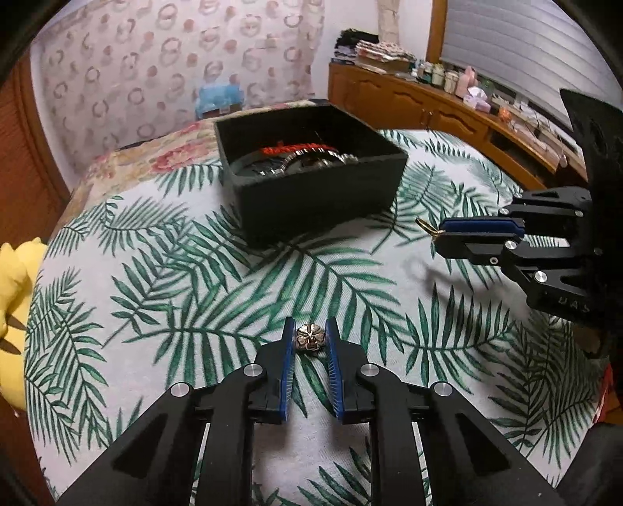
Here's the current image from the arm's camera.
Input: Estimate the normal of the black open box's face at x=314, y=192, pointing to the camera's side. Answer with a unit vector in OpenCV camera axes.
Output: x=0.41, y=0.73, z=-0.54
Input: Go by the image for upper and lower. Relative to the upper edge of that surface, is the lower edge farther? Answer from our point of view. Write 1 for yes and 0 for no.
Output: 1
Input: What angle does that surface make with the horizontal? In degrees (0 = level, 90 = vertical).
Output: 90°
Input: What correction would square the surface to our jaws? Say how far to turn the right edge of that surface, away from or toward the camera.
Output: Turn it toward the camera by 24°
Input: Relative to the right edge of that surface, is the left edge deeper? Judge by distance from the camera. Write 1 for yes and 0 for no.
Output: 0
